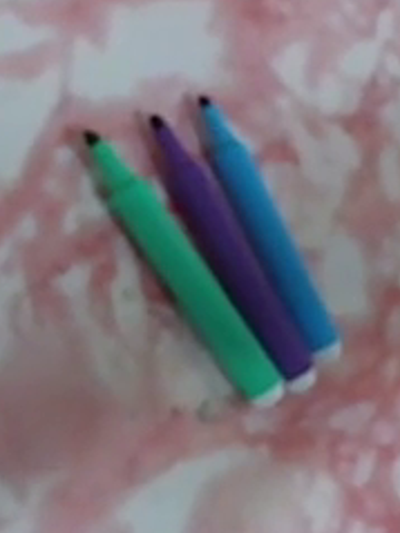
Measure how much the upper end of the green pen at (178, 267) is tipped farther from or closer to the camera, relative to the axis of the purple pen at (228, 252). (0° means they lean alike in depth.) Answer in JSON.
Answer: {"direction": "closer", "degrees": 8}
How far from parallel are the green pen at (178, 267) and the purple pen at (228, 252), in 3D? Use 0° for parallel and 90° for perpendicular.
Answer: 9 degrees
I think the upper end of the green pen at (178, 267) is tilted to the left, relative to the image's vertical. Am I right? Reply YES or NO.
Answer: YES
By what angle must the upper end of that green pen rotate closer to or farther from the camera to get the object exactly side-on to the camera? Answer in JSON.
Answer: {"turn": "farther", "degrees": 7}
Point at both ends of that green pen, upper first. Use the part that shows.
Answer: (86, 132) and (272, 403)
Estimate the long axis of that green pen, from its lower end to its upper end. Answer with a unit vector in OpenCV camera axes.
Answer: [-0.56, -0.82, -0.13]
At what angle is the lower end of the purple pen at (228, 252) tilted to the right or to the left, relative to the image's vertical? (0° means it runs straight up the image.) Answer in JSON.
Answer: {"direction": "right", "degrees": 31}
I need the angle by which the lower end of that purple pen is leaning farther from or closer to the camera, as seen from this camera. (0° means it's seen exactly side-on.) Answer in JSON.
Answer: {"direction": "closer", "degrees": 1}
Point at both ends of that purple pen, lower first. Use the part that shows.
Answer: (309, 387) and (148, 118)
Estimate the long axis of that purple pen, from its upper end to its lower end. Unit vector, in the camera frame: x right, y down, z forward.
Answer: [0.52, 0.86, -0.02]
